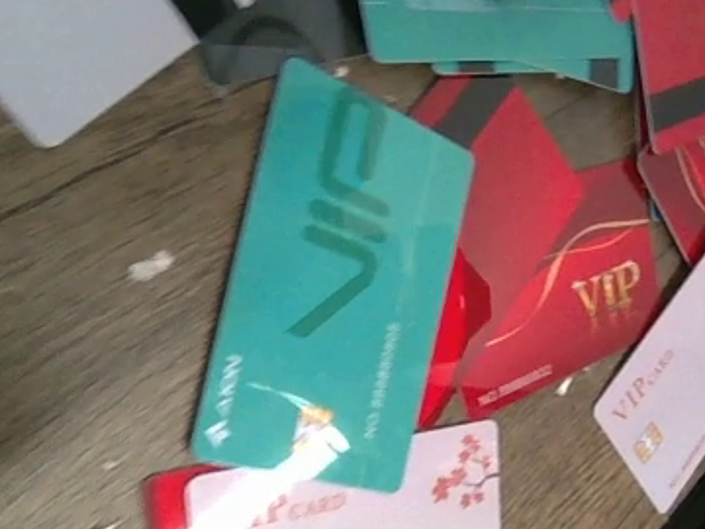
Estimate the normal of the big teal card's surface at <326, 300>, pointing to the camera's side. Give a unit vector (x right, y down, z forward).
(0.54, -0.05, -0.84)
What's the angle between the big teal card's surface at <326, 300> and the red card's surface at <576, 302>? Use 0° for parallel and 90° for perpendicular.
0°
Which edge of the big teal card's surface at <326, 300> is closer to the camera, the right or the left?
the left edge
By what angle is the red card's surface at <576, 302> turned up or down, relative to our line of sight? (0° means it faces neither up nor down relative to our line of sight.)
0°
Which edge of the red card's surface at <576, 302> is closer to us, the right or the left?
the left edge
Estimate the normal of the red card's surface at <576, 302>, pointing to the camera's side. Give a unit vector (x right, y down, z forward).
(0.54, -0.05, -0.84)
